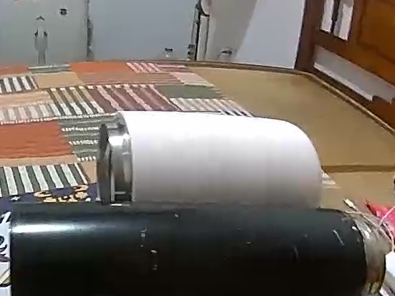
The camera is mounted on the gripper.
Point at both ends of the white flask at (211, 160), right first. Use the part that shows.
(324, 163) and (96, 163)

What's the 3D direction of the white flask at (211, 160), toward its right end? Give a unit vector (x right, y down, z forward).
x=0.93, y=-0.02, z=0.37

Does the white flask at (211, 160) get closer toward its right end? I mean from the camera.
No.

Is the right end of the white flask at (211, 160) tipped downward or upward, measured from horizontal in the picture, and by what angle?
0°.

